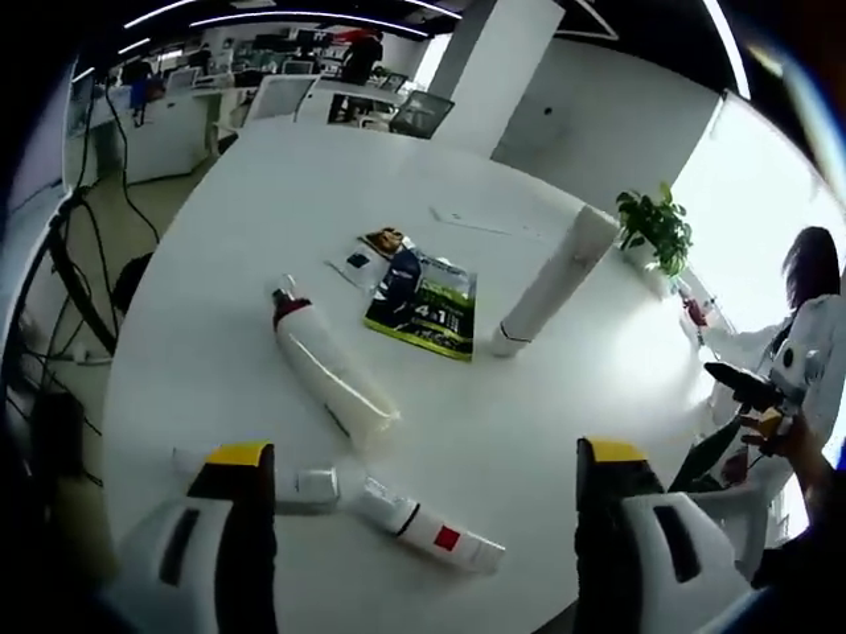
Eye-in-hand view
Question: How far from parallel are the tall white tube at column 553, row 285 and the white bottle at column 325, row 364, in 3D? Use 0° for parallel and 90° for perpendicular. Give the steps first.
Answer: Ends: upper column 606, row 214; lower column 495, row 355
Axis, lower to upper (right, down, forward): x=0.31, y=-0.64, z=-0.70
Other ends: upper column 276, row 288; lower column 381, row 436
Other axis, lower to upper: x=-0.66, y=-0.69, z=0.30
Result: 89°

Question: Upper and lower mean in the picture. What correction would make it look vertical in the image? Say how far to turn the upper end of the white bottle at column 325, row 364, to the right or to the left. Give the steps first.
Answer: Ends: upper column 276, row 288; lower column 381, row 436
Result: Turn it 35° to the right

